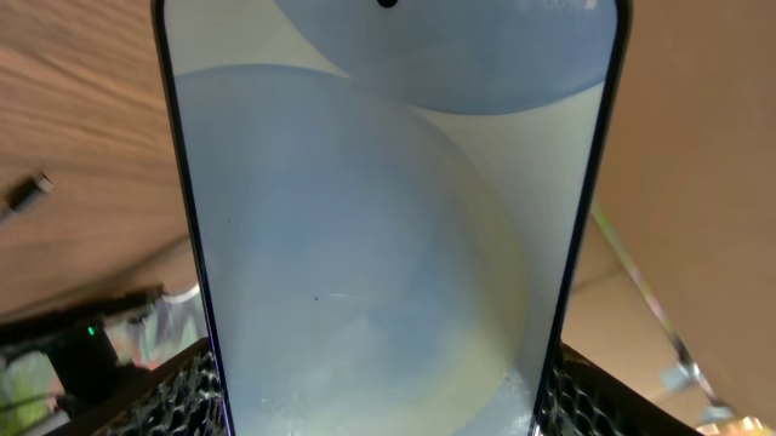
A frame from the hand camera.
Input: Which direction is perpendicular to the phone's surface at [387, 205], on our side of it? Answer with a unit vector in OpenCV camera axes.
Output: (-0.04, 0.35, -0.93)
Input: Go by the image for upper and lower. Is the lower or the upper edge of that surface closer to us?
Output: Upper
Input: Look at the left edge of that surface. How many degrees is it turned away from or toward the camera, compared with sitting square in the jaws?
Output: Away by 2°
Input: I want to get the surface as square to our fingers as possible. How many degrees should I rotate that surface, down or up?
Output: Turn it down by 5°
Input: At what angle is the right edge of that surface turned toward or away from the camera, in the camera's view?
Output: Toward by 3°
